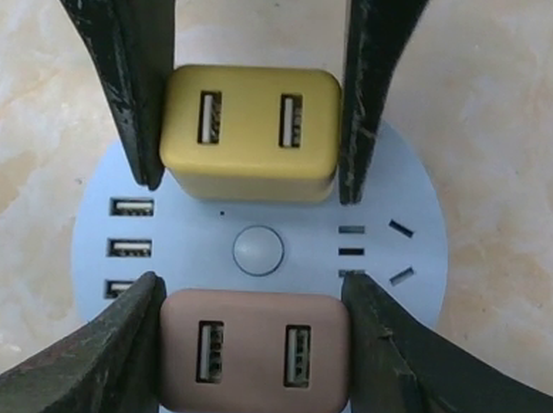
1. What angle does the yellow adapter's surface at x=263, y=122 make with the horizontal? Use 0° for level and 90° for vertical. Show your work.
Normal (right, down, forward): (-0.02, -0.12, -0.99)
Up: (-0.04, -0.08, -1.00)
Result: 3 degrees
